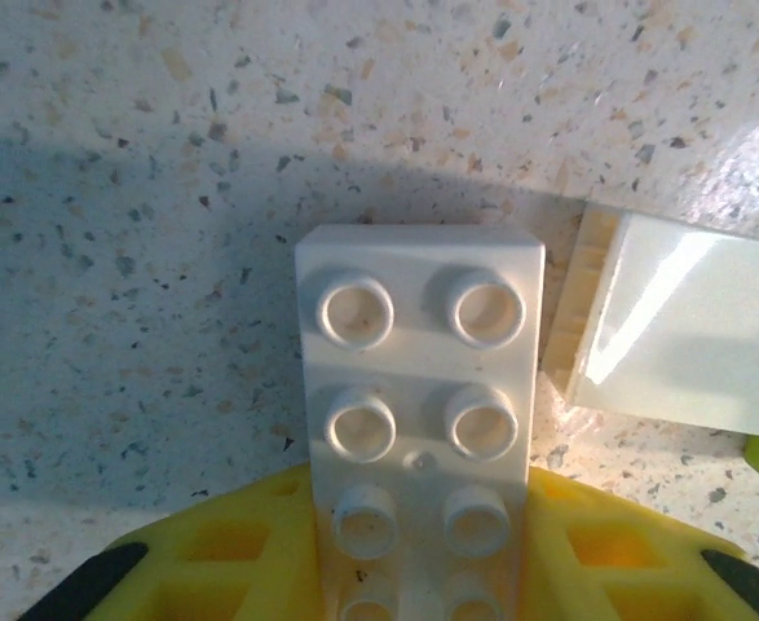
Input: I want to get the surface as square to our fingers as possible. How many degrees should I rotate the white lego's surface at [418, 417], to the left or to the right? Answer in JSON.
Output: {"turn": "left", "degrees": 2}
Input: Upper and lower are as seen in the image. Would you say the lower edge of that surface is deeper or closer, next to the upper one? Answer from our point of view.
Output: Deeper
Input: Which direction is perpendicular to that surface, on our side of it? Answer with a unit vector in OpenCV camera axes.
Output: x=-0.06, y=0.25, z=-0.97
